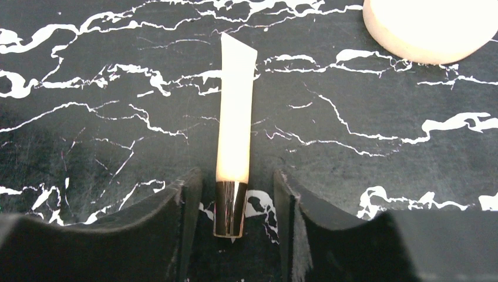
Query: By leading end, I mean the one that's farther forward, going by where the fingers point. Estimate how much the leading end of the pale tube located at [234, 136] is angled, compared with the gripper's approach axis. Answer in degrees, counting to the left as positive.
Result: -2
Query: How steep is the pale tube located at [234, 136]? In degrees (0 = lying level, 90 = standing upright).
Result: 2°
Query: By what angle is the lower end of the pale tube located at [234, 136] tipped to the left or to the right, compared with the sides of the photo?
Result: to the left by 3°
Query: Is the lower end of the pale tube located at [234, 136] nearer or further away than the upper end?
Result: nearer
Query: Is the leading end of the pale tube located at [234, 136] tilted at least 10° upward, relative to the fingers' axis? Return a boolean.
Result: true
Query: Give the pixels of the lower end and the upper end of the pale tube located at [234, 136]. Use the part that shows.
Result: [229, 237] and [239, 34]
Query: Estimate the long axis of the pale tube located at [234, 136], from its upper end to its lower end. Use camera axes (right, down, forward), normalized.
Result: x=-0.03, y=0.93, z=-0.36
